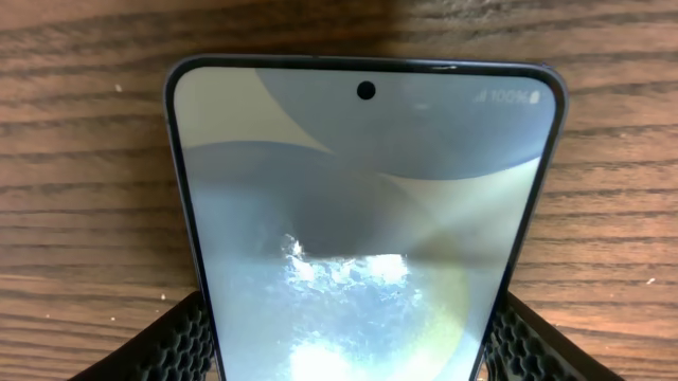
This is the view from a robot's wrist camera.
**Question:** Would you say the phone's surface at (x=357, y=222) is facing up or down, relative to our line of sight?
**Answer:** Down

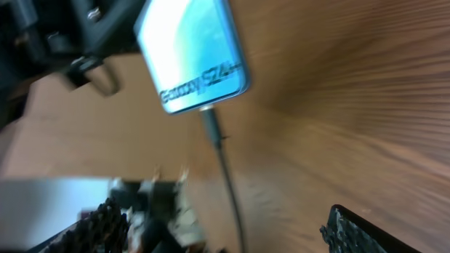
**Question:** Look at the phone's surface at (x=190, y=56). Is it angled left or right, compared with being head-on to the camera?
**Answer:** Left

